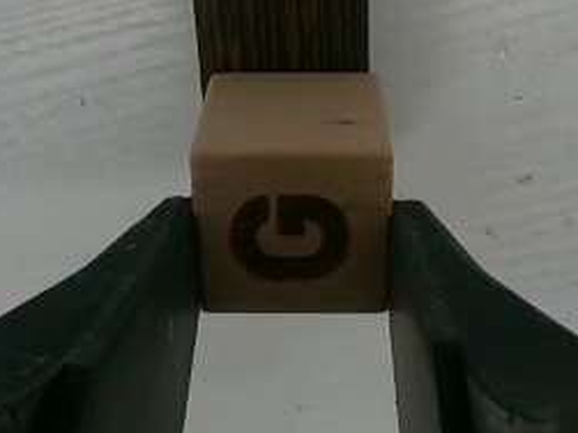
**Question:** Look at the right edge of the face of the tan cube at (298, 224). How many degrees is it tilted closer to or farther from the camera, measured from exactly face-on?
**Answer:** 0°

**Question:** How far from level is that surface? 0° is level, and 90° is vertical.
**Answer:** 1°

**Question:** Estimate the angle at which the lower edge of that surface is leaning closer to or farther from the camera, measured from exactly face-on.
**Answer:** farther by 32°

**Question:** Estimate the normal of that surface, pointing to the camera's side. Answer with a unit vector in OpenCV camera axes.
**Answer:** (-0.01, 0.53, -0.85)

